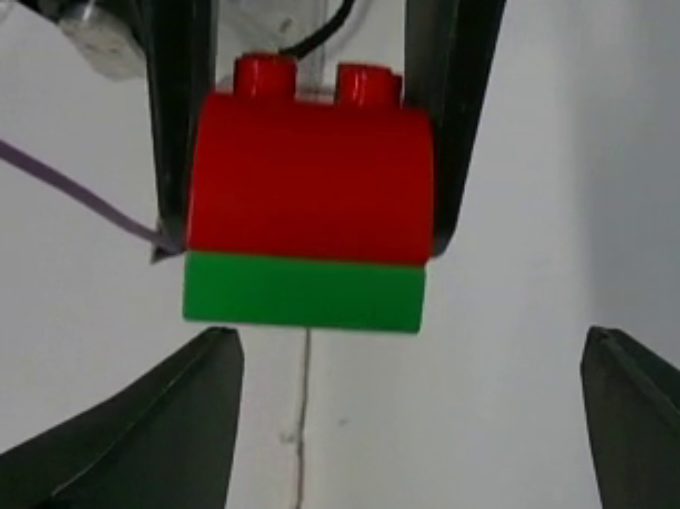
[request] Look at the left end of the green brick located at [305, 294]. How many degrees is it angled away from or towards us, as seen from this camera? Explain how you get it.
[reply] Ends: left [183, 284]; right [423, 303]
Axis, right to left (right, down, forward): [-0.99, -0.09, -0.08]
Result: towards by 3 degrees
